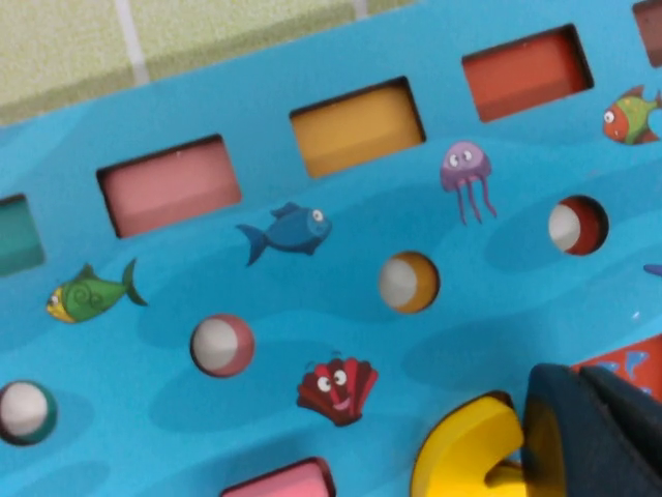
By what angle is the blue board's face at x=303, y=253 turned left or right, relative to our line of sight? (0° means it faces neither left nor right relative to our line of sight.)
2 degrees right
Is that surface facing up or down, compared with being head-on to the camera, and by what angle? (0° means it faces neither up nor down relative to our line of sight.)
3 degrees up
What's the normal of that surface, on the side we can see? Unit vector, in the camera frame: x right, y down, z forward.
x=0.08, y=-0.06, z=-0.99
